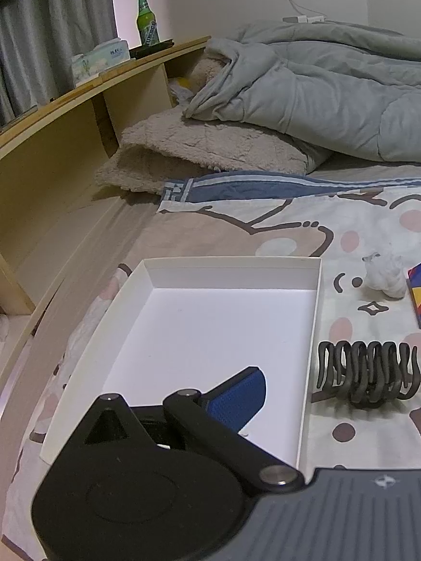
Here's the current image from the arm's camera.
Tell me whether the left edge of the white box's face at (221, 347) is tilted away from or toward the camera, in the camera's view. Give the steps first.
Normal (right, down, forward): [-0.28, -0.76, -0.59]
Result: away

